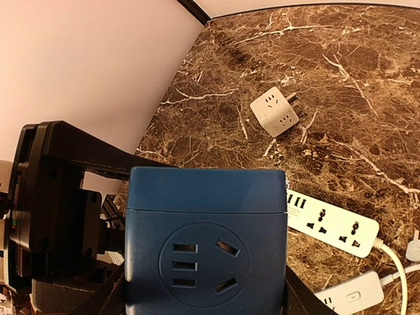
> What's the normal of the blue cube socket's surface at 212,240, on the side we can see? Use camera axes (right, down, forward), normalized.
[0.00, -0.22, -0.97]
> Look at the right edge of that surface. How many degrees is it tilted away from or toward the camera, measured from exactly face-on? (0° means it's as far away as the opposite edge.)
0 deg
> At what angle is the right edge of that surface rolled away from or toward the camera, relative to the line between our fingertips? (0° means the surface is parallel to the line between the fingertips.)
Toward by 1 deg
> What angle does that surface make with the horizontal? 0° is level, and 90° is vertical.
39 deg
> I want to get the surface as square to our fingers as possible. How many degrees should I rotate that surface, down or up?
Turn it down by 38 deg
